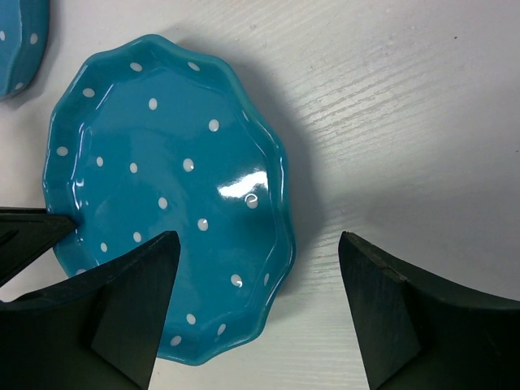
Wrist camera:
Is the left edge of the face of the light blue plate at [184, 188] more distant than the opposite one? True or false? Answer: True.
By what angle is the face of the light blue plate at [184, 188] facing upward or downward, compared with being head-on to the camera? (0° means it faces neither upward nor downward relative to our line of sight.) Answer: Down by 12°.
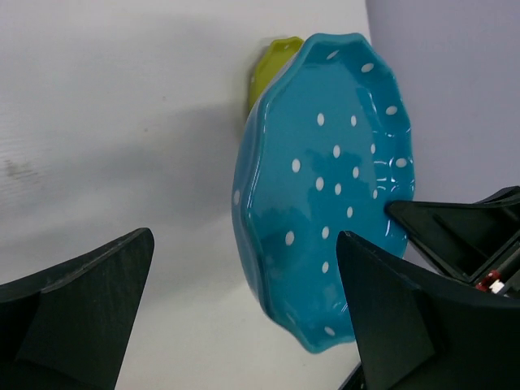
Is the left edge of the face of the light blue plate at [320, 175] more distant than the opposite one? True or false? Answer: False.
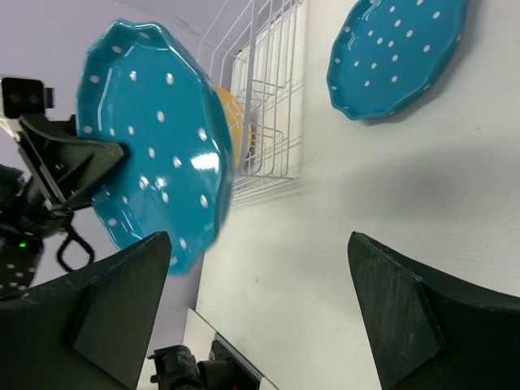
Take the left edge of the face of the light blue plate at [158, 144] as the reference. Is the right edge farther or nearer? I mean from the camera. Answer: Nearer.
